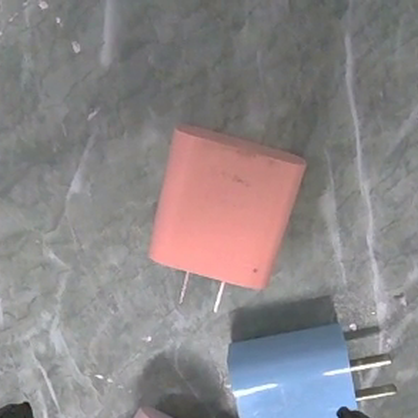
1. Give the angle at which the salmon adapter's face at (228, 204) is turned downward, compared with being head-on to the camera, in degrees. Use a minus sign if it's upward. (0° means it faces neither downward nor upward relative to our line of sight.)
10
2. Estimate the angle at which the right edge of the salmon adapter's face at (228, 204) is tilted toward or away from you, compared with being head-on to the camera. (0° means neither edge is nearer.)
3 degrees toward me
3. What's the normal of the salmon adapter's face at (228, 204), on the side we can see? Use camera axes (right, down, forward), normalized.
x=-0.08, y=0.18, z=-0.98
